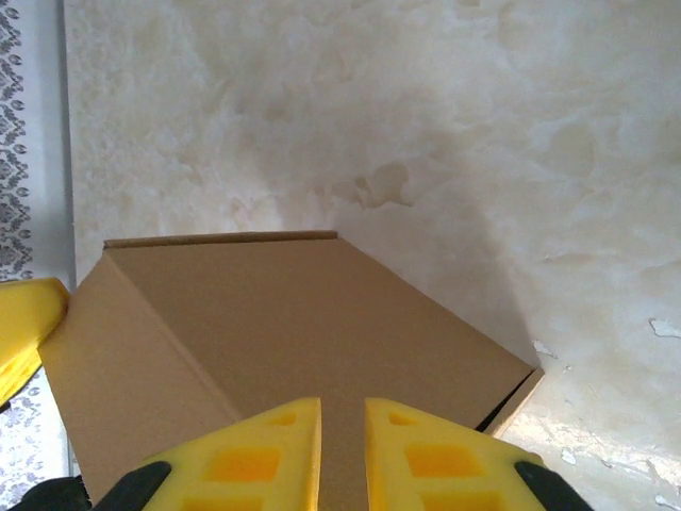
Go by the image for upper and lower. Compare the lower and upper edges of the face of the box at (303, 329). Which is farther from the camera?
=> Upper
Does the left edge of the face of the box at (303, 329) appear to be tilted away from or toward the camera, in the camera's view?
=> Toward
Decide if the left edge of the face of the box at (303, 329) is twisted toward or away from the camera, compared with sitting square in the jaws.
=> Toward
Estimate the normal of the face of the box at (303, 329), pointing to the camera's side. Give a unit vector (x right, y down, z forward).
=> (0.35, -0.87, -0.35)
